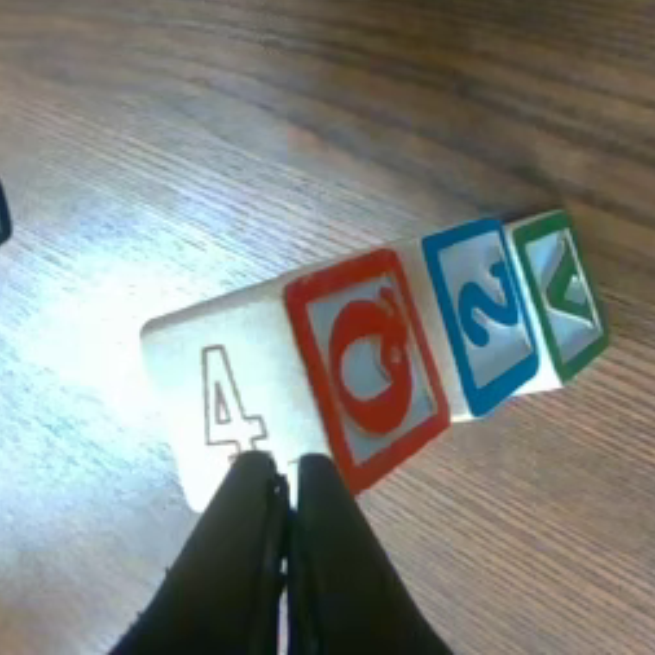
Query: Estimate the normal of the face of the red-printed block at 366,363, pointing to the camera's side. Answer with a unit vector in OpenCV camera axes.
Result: (0.71, -0.22, -0.66)
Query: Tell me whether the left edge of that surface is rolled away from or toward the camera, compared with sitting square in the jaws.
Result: Toward
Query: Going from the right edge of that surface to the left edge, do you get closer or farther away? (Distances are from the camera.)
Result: Closer
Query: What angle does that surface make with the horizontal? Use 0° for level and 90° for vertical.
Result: 87 deg
